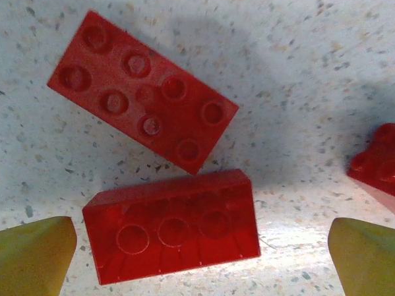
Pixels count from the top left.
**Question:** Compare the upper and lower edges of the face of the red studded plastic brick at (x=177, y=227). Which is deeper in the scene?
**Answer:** lower

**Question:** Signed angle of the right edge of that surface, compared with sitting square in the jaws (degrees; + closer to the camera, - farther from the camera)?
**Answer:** -2

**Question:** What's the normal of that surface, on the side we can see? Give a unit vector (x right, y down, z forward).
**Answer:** (0.02, 0.17, -0.99)

